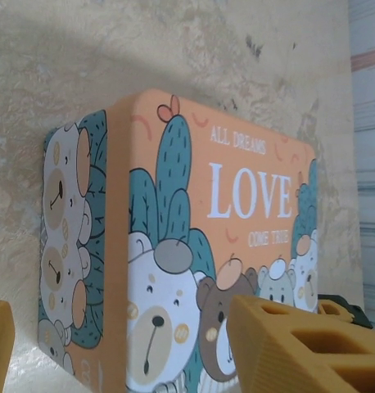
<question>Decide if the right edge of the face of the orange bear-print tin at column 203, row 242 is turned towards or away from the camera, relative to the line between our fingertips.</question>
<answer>away from the camera</answer>
